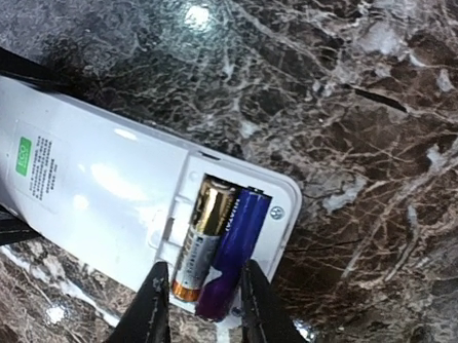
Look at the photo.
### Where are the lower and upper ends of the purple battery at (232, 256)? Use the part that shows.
(206, 318) and (257, 192)

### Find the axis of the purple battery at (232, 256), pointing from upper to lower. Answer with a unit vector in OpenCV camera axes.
x=-0.32, y=0.93, z=0.19

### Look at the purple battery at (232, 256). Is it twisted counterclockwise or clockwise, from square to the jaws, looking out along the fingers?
Clockwise

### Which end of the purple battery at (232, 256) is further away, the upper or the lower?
Lower

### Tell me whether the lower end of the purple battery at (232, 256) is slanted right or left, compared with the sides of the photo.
Left

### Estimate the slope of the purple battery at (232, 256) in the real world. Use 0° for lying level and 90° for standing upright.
2°

